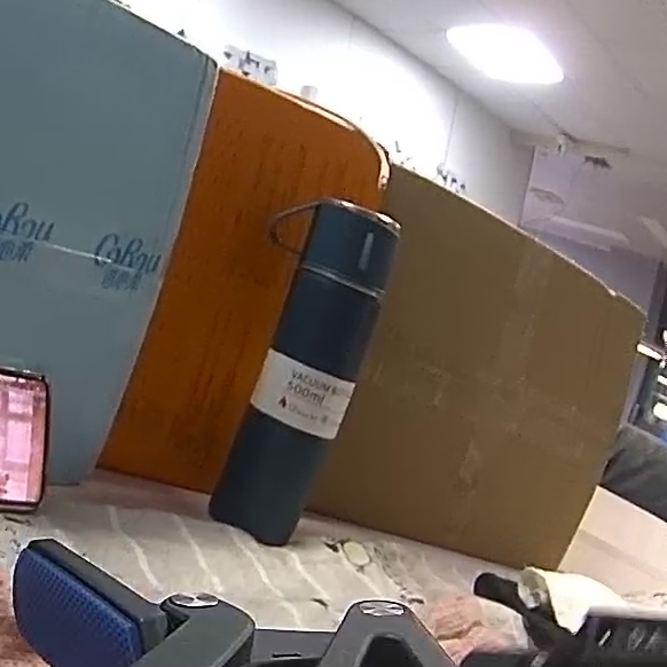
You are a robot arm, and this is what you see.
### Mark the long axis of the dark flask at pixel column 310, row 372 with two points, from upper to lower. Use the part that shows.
column 361, row 206 and column 245, row 533

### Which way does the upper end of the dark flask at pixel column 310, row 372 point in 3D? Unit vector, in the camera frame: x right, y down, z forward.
x=0.35, y=-0.94, z=-0.01

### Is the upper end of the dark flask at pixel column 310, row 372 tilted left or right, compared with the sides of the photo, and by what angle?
20 degrees right

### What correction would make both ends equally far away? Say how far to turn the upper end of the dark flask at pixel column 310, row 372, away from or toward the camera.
turn it 4 degrees away from the camera

